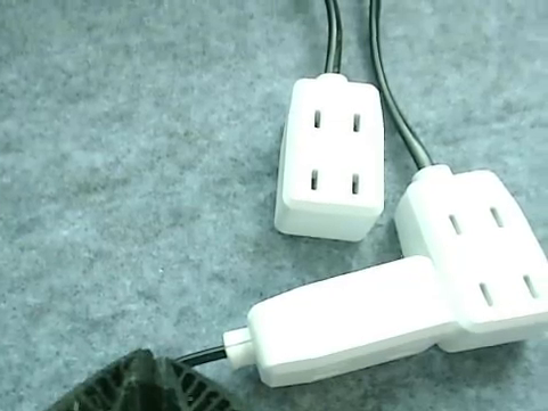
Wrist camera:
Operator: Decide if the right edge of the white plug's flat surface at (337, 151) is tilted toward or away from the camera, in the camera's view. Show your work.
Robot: Normal (right, down, forward): (0.11, -0.48, -0.87)
Result: away from the camera
